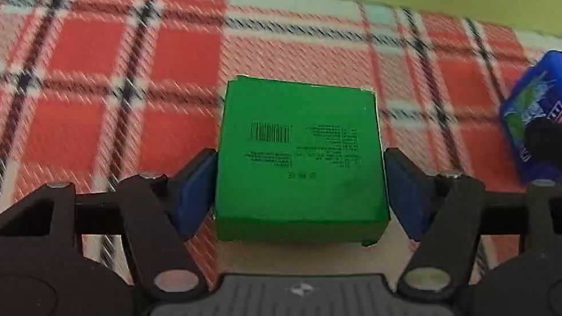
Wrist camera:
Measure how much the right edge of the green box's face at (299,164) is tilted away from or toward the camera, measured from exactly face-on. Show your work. Normal (right, down, forward): [0.08, -0.45, -0.89]
Result: Away from the camera by 7 deg
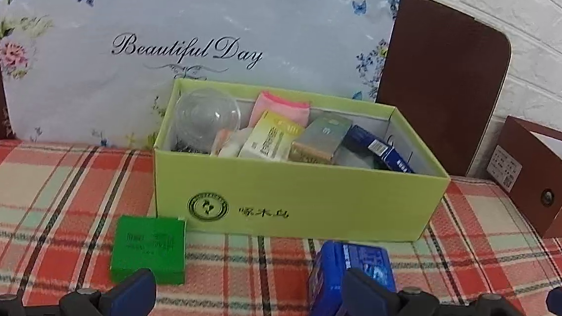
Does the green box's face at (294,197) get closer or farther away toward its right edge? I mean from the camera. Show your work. Normal (right, down, forward): [0.11, 0.57, -0.81]
Result: Farther away
